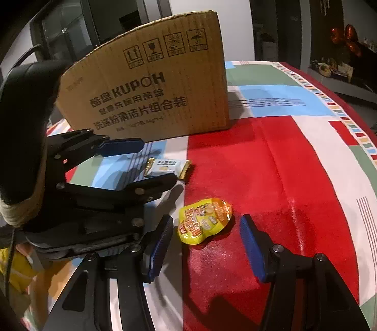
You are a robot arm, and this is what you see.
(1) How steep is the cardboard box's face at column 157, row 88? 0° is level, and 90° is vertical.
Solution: 88°.
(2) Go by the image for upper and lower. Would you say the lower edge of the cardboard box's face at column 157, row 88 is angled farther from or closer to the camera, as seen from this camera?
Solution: Farther.
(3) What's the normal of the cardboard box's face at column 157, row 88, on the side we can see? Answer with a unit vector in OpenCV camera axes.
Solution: [-0.03, 0.78, -0.62]
